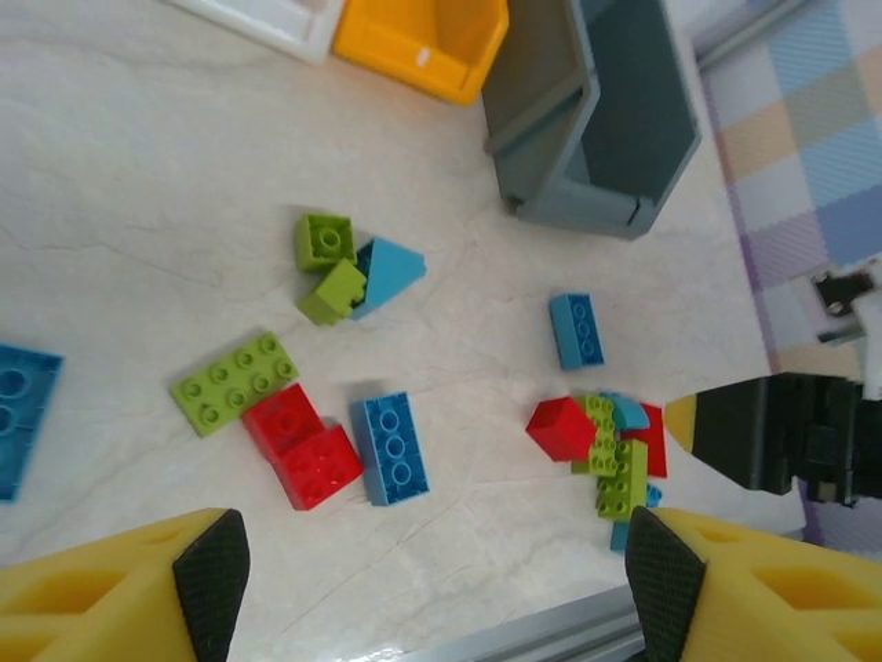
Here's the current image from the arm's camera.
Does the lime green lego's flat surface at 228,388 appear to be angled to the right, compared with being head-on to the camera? Yep
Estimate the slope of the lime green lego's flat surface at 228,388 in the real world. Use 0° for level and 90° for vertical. 1°
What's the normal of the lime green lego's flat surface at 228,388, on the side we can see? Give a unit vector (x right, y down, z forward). x=0.58, y=-0.24, z=-0.78
